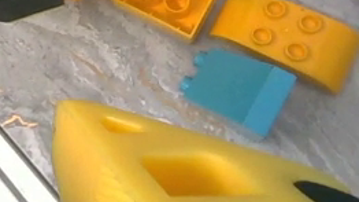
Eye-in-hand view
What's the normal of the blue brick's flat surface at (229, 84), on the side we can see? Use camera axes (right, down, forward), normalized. (-0.67, -0.44, -0.60)
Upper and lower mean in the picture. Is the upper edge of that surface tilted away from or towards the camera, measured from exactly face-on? Away
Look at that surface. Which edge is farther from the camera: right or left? Left
